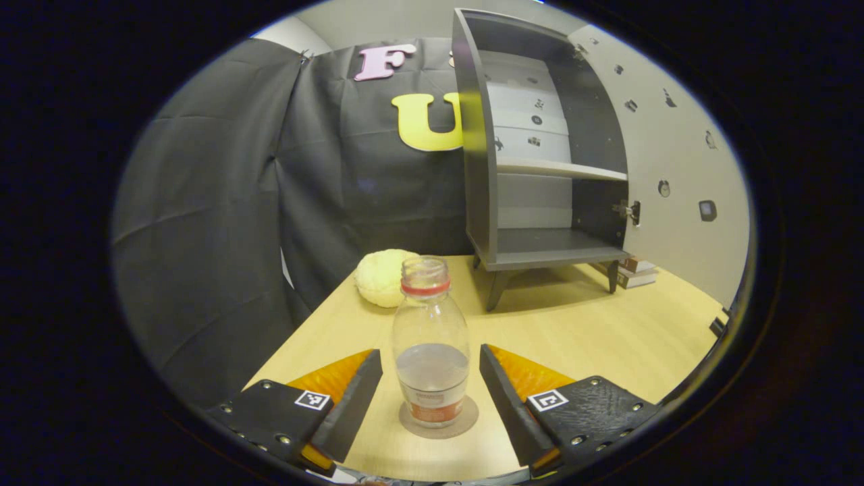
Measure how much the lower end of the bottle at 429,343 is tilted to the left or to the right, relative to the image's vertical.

4 degrees to the right

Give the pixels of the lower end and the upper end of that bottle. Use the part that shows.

435,427 and 425,256

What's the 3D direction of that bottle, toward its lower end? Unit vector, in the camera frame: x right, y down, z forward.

[0.04, 1.00, 0.02]

